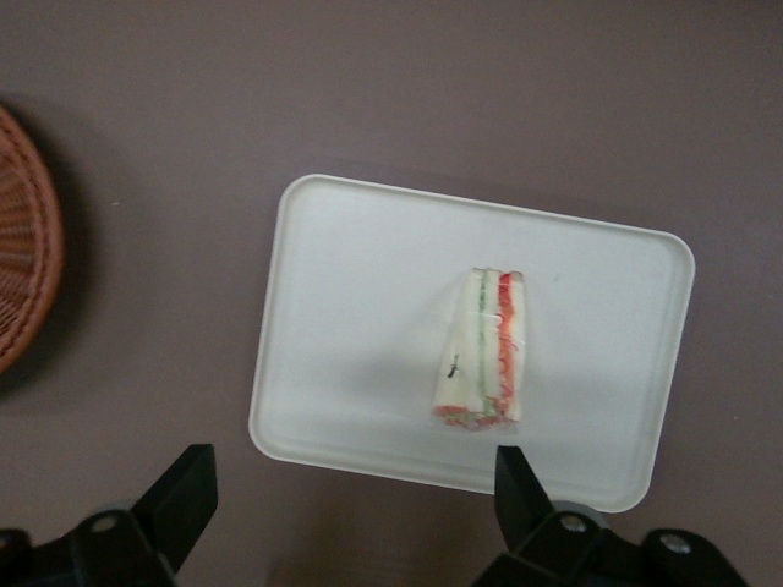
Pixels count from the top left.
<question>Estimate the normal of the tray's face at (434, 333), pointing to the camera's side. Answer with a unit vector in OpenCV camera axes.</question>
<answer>x=-0.02, y=0.05, z=-1.00</answer>
